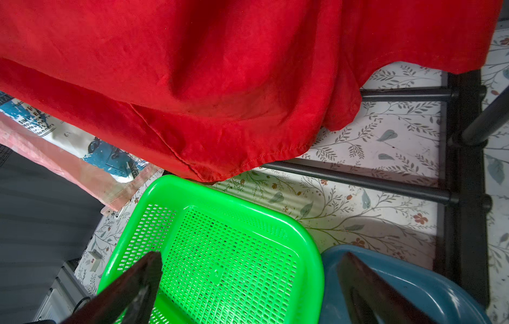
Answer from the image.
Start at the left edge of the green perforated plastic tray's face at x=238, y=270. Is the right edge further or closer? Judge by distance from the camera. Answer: closer
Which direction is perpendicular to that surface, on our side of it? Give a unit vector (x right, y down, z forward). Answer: x=-0.40, y=-0.39, z=-0.83
